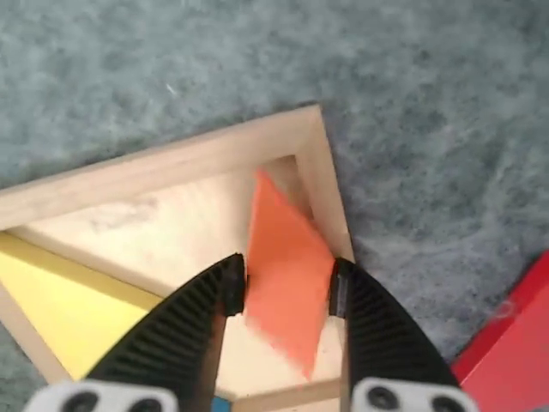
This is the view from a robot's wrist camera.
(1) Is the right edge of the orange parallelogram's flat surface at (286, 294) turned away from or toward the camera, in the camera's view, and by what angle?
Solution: 0 degrees
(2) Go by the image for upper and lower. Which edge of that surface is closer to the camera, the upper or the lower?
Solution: upper
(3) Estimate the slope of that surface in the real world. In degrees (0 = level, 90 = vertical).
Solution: 4 degrees
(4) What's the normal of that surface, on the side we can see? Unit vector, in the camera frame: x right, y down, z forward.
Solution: (-0.03, 0.40, -0.92)
